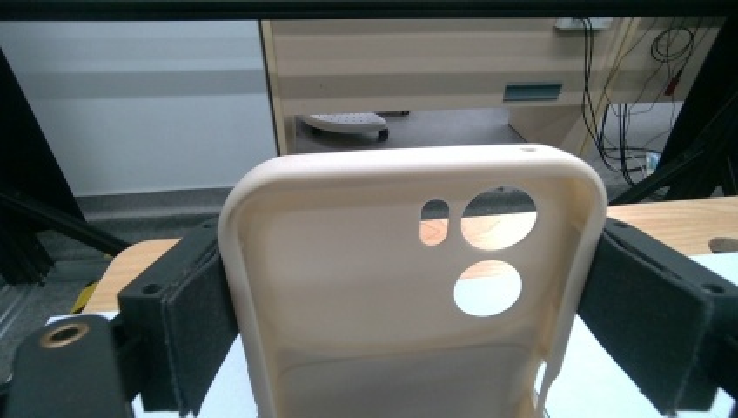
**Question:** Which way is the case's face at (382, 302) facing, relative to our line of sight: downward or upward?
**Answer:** Down

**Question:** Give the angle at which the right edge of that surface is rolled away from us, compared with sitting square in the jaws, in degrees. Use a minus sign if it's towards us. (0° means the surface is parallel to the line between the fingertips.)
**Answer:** 7

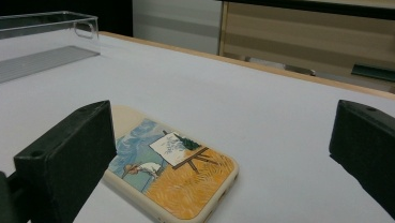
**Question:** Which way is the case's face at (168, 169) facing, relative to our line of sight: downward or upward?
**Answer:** Up

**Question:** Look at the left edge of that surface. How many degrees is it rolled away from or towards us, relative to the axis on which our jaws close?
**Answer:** Towards by 3°

